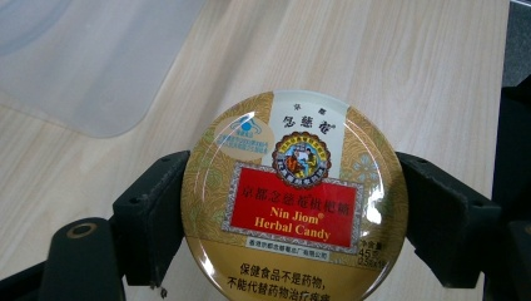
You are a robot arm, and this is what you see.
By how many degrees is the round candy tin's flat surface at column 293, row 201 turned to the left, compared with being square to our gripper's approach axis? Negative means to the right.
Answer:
1
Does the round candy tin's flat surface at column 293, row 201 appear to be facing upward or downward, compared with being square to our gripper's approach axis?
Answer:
Upward.
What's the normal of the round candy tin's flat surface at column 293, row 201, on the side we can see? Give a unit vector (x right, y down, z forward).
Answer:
[-0.02, -0.16, -0.99]
